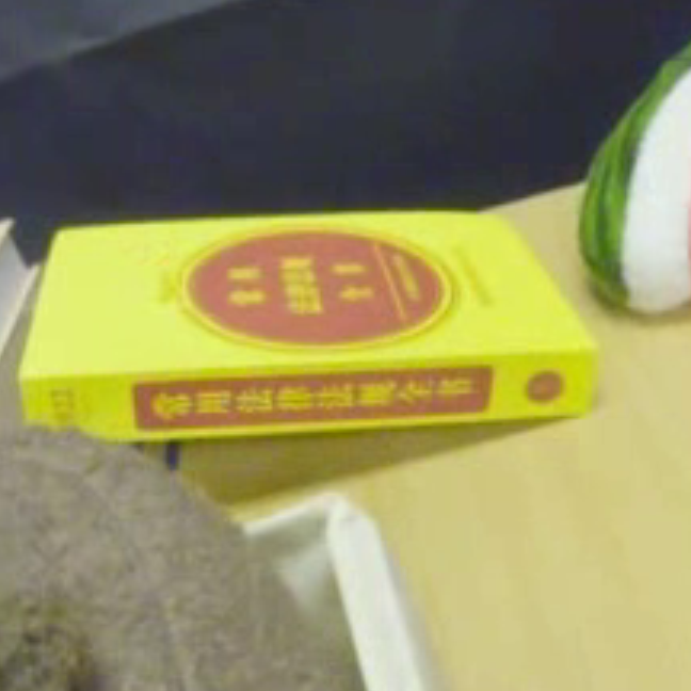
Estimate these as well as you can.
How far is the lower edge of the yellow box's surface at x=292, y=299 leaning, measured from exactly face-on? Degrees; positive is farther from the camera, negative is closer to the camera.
-57
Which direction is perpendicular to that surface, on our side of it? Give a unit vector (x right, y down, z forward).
[0.05, -0.81, -0.58]
